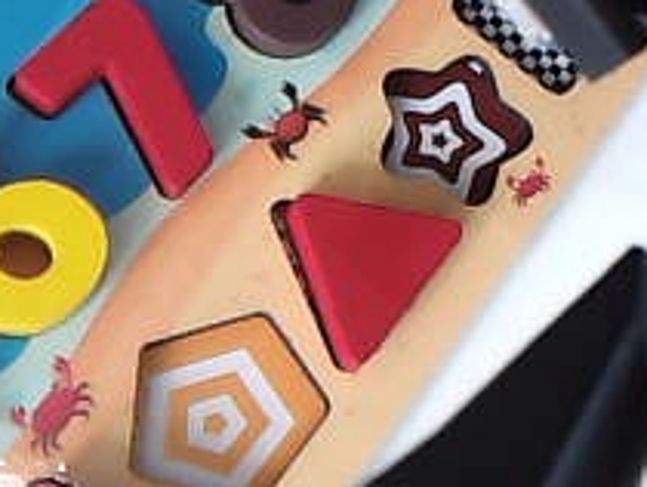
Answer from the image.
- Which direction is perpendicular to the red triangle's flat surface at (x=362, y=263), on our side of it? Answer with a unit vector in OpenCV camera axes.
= (0.29, -0.19, -0.94)
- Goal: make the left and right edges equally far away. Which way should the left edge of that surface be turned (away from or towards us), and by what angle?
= turn it away from us by 19 degrees
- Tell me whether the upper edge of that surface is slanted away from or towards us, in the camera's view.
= away
